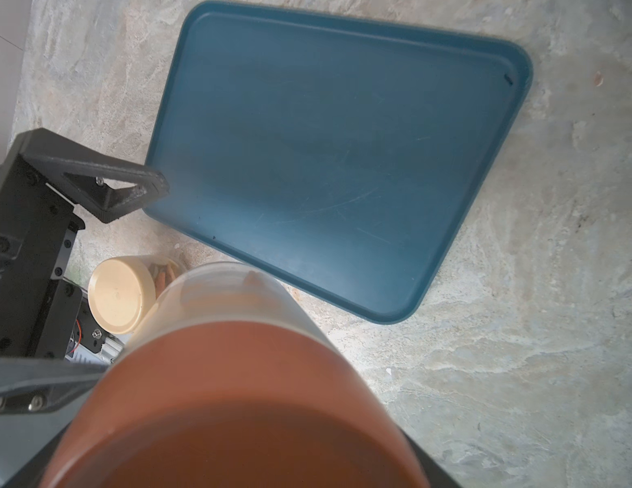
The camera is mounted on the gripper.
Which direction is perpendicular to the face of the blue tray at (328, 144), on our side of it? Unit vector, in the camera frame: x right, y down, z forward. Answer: (-0.08, 0.01, -1.00)
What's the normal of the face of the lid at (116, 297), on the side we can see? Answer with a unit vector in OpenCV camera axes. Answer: (-0.06, 0.03, -1.00)
